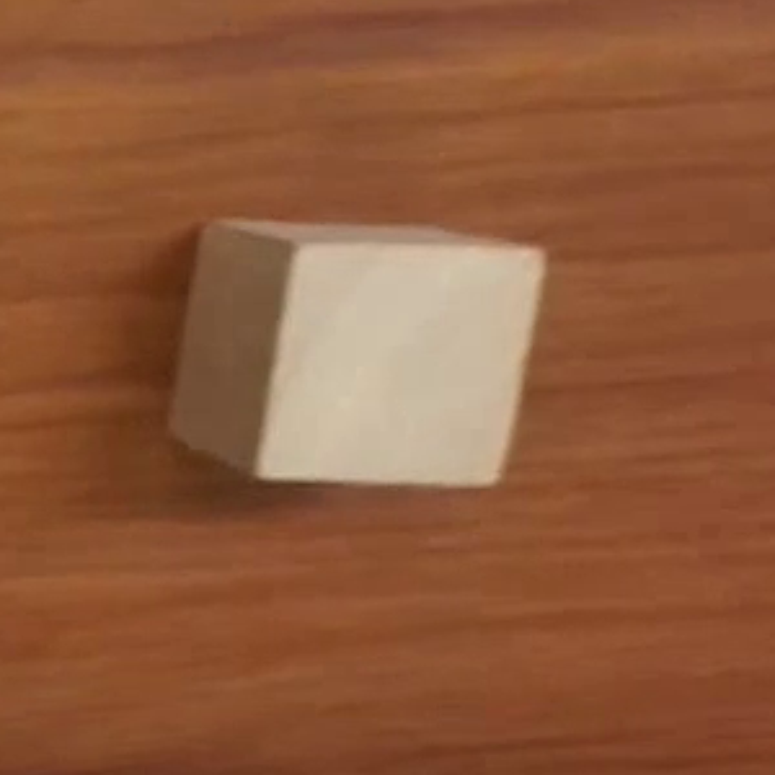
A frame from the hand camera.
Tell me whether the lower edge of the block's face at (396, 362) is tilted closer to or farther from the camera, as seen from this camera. farther
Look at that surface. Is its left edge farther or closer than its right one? closer
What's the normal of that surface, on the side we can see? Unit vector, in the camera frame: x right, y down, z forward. [0.44, 0.17, -0.88]
